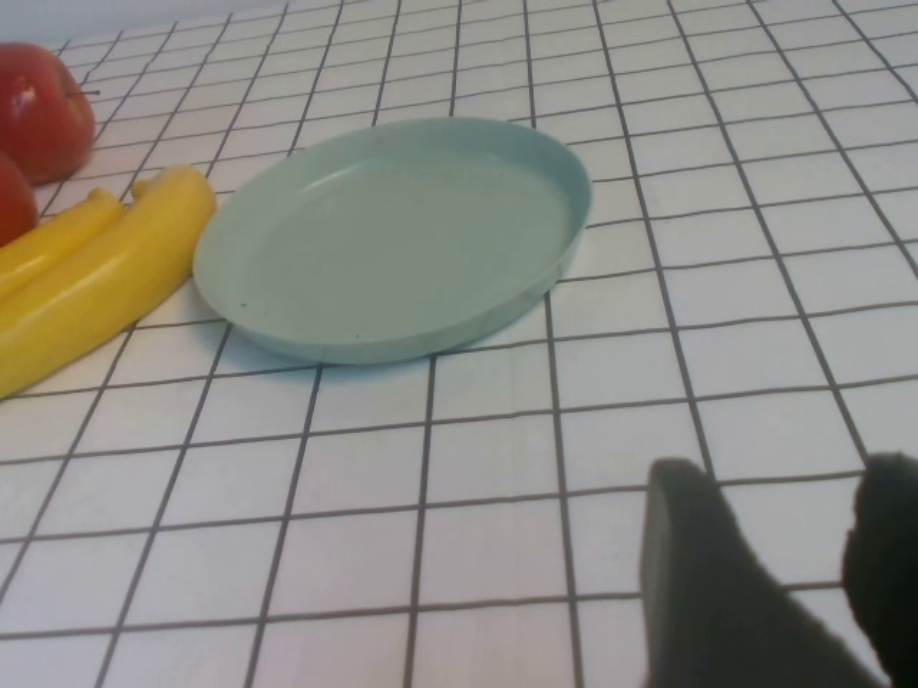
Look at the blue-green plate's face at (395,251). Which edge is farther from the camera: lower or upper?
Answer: upper
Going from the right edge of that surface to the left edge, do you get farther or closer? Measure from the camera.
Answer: farther
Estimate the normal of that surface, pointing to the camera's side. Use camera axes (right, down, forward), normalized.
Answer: [-0.17, -0.75, -0.64]
